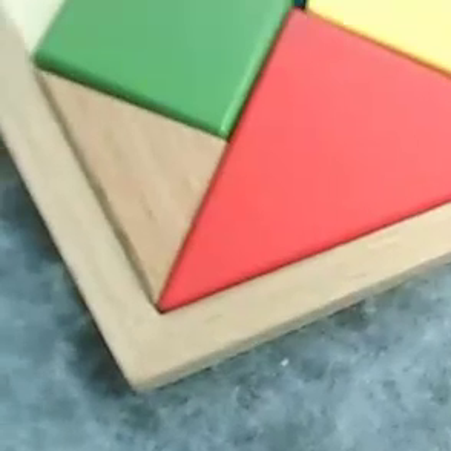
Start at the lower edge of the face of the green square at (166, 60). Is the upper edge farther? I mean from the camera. Yes
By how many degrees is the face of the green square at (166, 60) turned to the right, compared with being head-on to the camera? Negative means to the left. -7
